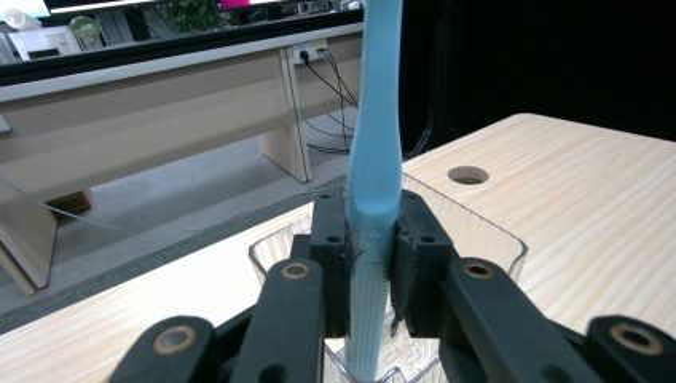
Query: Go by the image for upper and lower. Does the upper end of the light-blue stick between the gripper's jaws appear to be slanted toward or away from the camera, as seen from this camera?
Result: Toward.
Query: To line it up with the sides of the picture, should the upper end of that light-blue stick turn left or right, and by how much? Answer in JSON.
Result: {"turn": "left", "degrees": 3}
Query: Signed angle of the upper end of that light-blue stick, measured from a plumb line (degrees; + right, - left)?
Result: 7
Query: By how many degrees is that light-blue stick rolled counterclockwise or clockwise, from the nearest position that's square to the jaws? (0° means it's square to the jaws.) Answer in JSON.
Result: {"direction": "clockwise", "degrees": 1}
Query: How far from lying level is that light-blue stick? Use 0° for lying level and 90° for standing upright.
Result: 75 degrees.
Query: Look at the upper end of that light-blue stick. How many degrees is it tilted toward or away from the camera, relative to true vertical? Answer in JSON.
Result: {"direction": "away", "degrees": 13}
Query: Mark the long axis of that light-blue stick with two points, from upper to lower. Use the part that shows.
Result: (385, 0) and (363, 380)
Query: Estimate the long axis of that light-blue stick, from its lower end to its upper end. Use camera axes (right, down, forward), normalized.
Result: [0.02, -0.95, -0.31]
